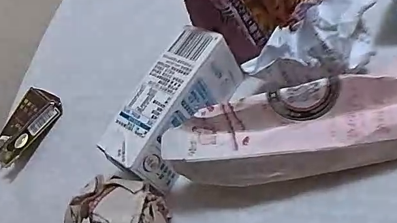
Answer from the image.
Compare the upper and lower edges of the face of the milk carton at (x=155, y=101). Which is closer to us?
lower
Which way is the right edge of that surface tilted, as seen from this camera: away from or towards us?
towards
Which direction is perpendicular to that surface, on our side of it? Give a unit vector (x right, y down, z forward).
[-0.38, -0.50, -0.78]
